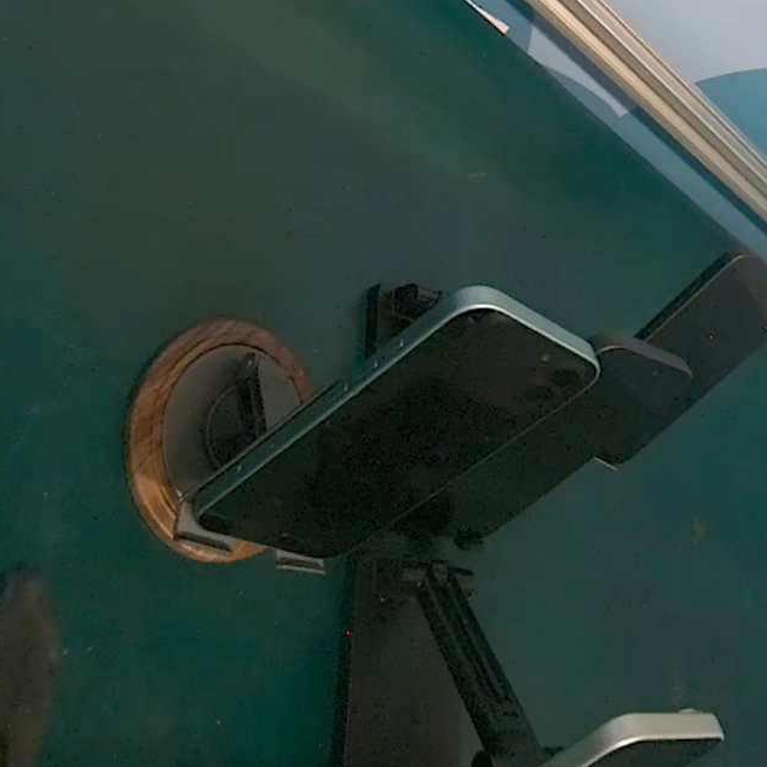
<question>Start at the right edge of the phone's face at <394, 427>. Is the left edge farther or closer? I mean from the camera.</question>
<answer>closer</answer>
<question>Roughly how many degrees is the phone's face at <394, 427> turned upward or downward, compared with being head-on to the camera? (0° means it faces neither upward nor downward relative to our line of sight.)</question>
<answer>58° down</answer>
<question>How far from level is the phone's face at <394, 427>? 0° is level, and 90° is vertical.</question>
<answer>69°</answer>
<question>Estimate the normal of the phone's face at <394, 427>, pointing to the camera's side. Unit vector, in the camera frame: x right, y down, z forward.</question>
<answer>x=0.10, y=0.82, z=-0.57</answer>
